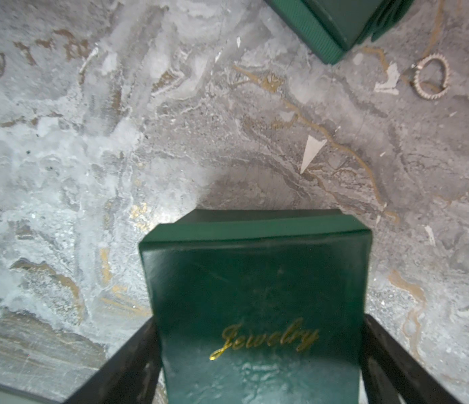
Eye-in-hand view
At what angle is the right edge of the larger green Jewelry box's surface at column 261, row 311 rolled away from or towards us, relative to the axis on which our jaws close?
4 degrees away
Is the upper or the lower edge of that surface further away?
Lower
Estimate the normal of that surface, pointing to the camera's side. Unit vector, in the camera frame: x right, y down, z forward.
x=-0.06, y=0.23, z=-0.97
